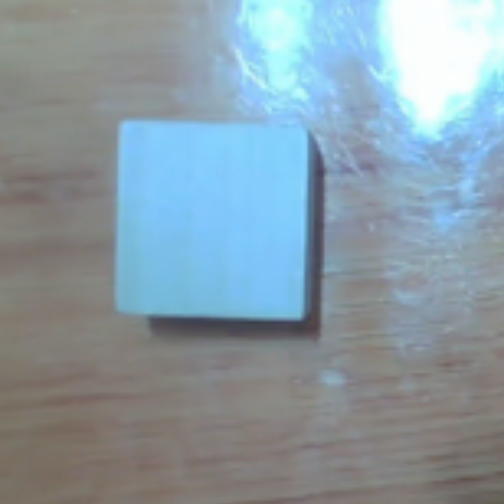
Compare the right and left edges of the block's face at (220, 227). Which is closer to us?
the right edge
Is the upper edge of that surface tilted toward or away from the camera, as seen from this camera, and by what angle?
0°
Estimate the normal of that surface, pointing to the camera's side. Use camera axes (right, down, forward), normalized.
[-0.14, 0.01, -0.99]
